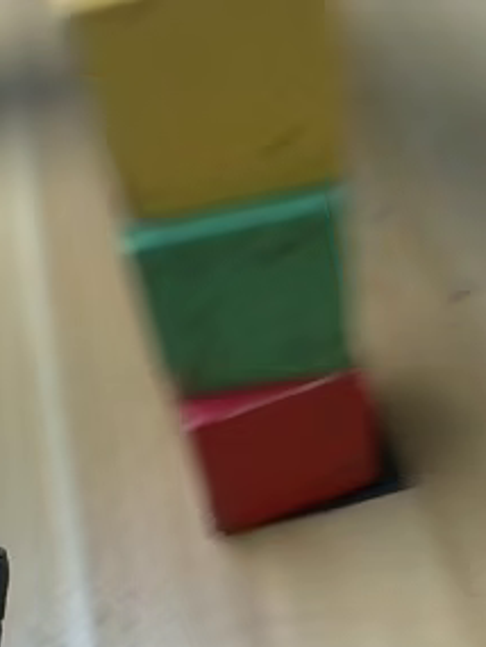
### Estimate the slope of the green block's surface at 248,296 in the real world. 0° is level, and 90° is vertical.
90°.

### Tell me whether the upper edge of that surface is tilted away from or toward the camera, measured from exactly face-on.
Toward the camera.

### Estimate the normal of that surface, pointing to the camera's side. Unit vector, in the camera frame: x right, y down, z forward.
(0.14, 0.64, -0.75)

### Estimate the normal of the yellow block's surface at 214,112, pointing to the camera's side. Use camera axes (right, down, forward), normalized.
(0.13, 0.54, -0.83)

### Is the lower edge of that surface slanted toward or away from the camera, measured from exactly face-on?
Away from the camera.

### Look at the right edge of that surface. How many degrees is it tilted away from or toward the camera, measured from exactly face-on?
Away from the camera by 7°.

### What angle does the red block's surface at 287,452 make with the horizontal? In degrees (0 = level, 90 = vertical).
87°.

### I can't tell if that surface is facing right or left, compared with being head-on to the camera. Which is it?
Right.

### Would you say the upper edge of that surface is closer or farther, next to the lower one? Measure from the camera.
Closer.

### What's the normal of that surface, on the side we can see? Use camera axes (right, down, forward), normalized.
(0.30, 0.56, -0.77)

